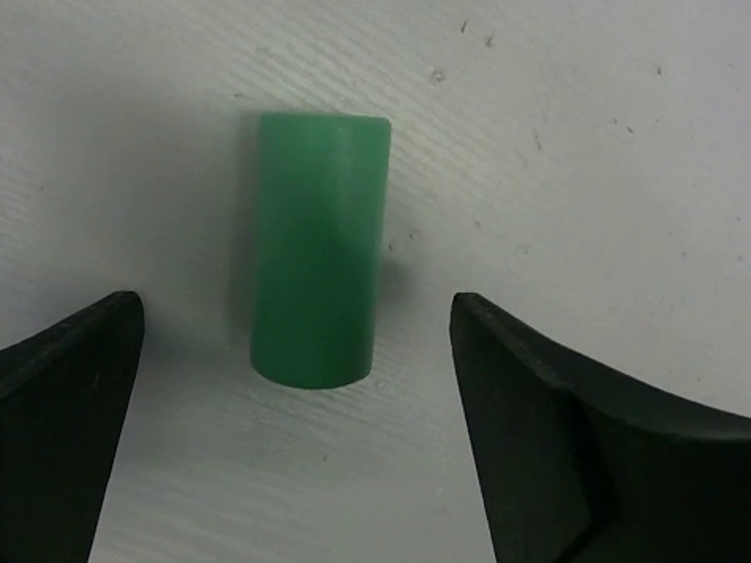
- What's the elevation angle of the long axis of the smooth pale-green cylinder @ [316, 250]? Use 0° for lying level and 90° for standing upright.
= 1 degree.
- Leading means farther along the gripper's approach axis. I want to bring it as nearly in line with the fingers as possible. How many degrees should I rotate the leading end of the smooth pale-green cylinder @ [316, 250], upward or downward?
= Turn it 56 degrees downward.
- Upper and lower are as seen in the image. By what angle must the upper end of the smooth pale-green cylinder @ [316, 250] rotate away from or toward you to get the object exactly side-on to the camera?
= Turn it 17 degrees away from me.
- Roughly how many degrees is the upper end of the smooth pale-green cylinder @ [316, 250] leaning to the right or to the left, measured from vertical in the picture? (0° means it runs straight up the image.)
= 0 degrees.
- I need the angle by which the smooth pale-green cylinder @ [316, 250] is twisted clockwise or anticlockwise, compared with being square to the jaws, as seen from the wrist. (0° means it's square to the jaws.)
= 1 degree anticlockwise.
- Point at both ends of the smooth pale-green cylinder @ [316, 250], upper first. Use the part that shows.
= [315, 114] and [316, 388]
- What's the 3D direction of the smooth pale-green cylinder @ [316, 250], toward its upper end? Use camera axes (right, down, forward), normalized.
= [0.02, -0.95, -0.32]
